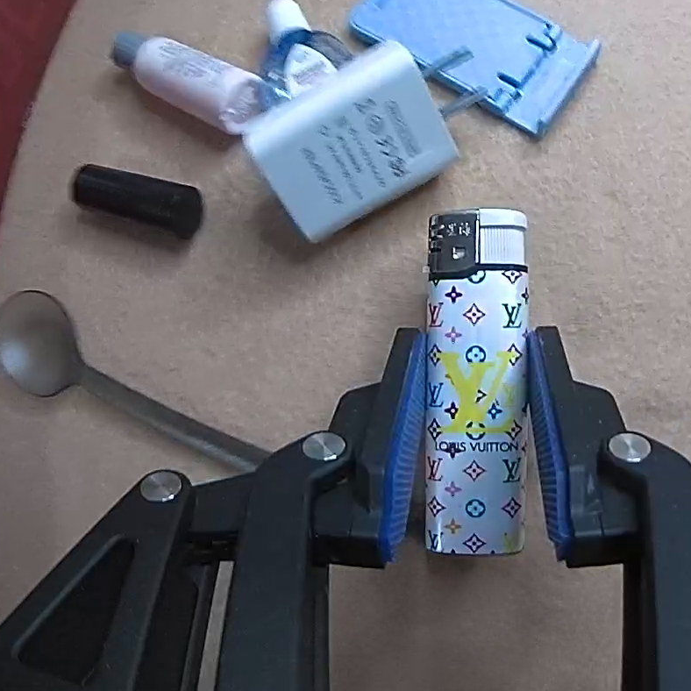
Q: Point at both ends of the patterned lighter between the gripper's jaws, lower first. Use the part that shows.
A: (474, 554) and (477, 208)
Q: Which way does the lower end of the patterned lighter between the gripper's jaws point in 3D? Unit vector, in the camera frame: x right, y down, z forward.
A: [-0.04, 1.00, 0.01]
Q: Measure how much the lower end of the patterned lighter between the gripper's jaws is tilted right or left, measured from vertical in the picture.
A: Left by 1 degree.
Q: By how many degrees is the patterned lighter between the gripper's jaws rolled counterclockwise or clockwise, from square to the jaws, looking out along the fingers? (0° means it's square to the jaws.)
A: Clockwise by 1 degree.
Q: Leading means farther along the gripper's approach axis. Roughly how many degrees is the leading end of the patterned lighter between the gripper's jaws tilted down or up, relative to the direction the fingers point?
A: Up by 60 degrees.
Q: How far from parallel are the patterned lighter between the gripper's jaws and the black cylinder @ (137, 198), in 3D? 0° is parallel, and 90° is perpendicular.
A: 79 degrees.
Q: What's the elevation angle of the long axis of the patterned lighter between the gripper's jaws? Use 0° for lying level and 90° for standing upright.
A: 4 degrees.
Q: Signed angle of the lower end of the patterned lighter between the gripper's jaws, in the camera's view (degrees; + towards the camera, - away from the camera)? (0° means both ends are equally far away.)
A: -5
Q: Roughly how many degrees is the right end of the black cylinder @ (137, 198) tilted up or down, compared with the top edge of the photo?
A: Down by 15 degrees.
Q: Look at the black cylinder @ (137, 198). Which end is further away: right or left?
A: The left end.
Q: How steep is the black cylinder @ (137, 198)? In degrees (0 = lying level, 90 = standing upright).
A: 3 degrees.
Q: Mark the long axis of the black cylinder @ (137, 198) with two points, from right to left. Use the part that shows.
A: (203, 215) and (72, 181)
